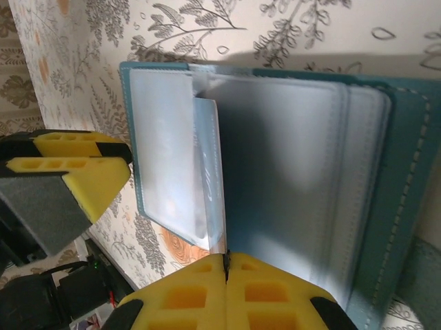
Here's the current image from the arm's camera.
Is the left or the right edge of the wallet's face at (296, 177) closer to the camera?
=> Right.
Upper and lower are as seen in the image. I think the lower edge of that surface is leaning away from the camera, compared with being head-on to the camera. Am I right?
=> Yep.
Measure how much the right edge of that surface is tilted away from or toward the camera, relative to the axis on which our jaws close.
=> 45° toward.
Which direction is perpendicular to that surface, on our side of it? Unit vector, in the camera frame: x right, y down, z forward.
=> (-0.71, 0.27, -0.65)
